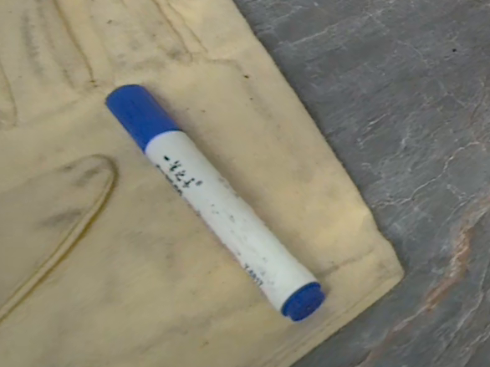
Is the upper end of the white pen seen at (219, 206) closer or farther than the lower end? farther
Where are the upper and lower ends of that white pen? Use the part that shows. (117, 88) and (312, 313)
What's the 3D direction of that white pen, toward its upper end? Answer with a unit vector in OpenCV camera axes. x=-0.49, y=-0.64, z=0.60
